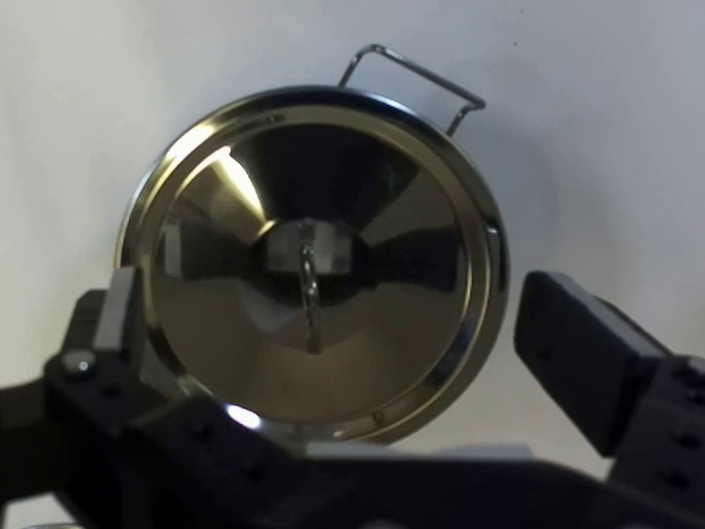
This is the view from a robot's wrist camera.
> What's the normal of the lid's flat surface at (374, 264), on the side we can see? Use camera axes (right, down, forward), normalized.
[0.12, 0.28, -0.95]
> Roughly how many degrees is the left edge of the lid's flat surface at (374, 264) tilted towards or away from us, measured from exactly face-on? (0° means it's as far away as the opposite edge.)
9° towards.
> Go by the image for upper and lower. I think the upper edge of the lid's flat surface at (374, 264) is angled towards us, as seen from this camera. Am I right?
Yes.
